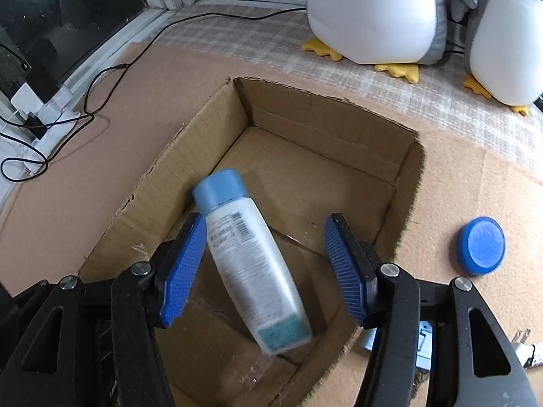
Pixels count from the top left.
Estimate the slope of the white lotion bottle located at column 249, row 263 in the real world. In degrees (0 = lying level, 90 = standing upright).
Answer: 4°
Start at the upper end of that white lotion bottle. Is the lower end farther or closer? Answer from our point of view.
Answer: closer
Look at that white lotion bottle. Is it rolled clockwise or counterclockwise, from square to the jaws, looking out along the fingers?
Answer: counterclockwise
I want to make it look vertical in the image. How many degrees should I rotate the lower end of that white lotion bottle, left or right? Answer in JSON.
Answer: {"turn": "left", "degrees": 24}
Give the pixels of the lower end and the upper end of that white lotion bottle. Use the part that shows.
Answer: column 291, row 349 and column 212, row 173
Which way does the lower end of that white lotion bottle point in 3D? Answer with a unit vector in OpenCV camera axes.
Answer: (0.42, 0.85, -0.33)
